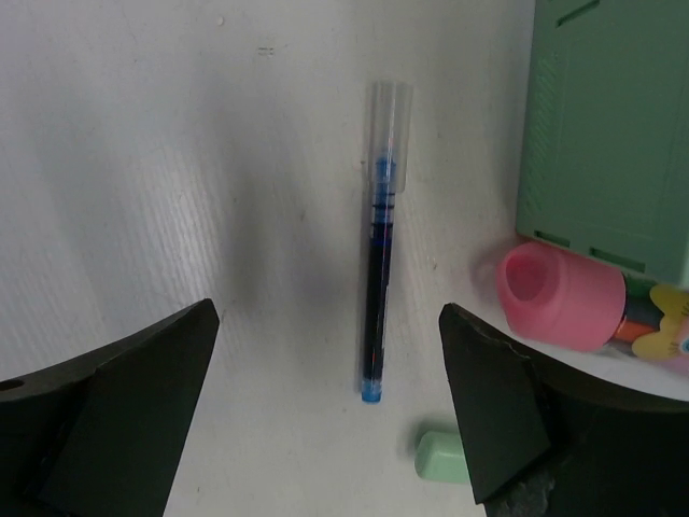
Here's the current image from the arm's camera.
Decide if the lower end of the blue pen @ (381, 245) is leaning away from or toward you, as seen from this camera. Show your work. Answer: Ends: lower (369, 403); upper (393, 81)
Axis, upper to lower (right, down, forward): x=-0.06, y=0.98, z=0.18
Result: Away
